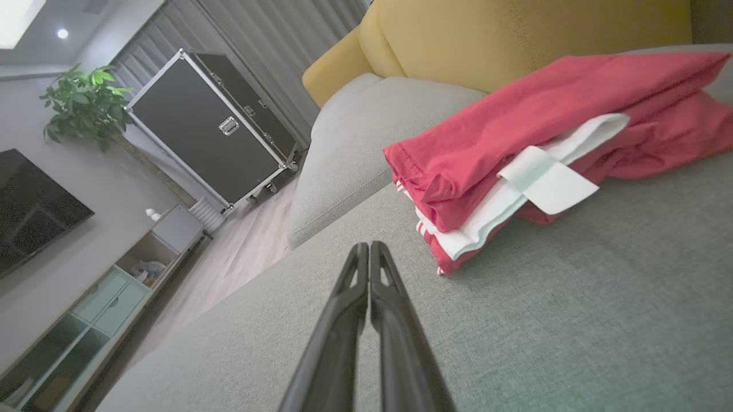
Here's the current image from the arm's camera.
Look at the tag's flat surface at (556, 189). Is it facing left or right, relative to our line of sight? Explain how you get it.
Normal (right, down, forward): (-0.74, -0.57, -0.34)
Result: left
